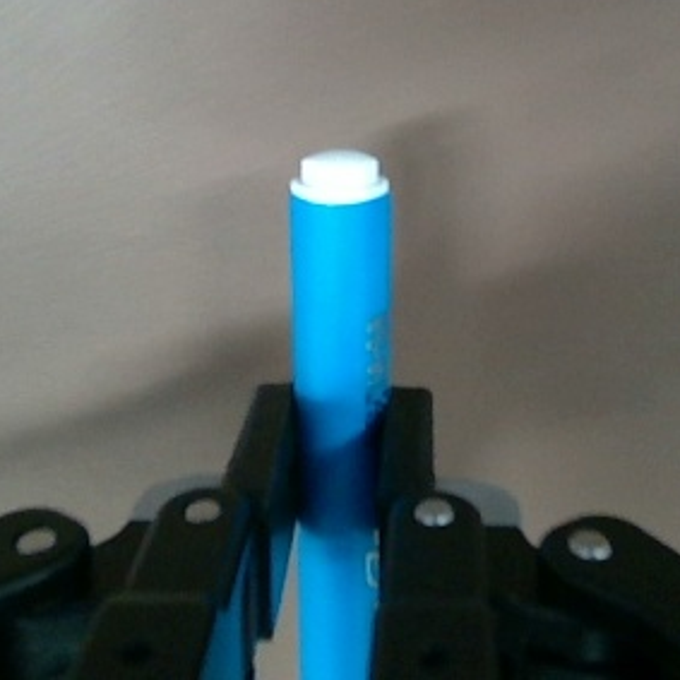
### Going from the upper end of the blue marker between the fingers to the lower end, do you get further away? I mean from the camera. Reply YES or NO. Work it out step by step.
Ends: lower [335, 679]; upper [343, 152]
Axis, upper to lower (right, down, forward): [-0.01, 0.90, 0.43]
Result: YES

